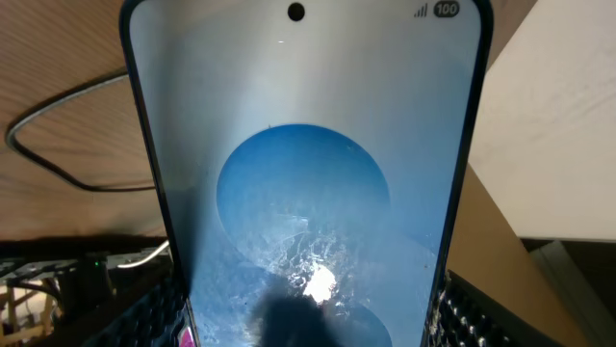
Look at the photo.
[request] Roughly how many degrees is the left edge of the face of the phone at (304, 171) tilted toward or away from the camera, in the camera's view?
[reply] away from the camera by 5 deg
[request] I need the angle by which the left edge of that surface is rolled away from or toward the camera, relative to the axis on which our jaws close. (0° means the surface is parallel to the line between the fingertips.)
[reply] away from the camera by 3 deg
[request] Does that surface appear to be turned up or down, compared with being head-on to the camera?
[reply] down
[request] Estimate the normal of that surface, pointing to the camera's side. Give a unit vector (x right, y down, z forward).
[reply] [-0.06, 0.34, -0.94]
